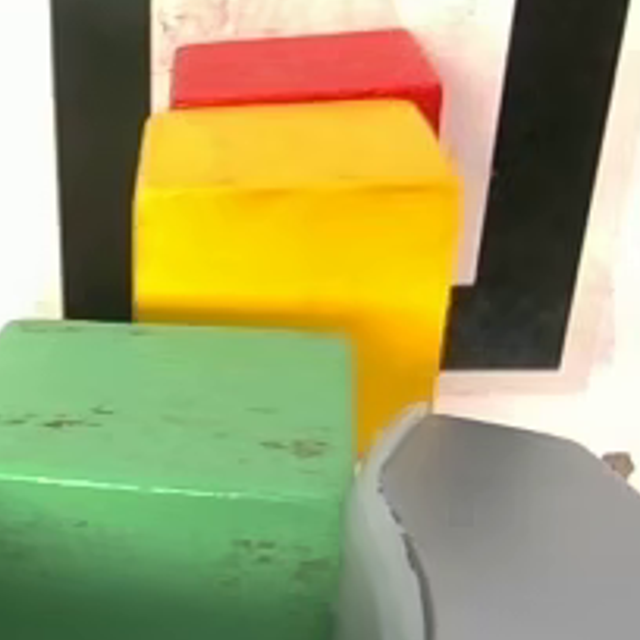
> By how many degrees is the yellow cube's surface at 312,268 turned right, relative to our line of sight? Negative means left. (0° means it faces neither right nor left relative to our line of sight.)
6
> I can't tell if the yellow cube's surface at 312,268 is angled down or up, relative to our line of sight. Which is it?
down
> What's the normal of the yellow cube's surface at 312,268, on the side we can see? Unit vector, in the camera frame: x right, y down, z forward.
(0.10, 0.31, -0.95)
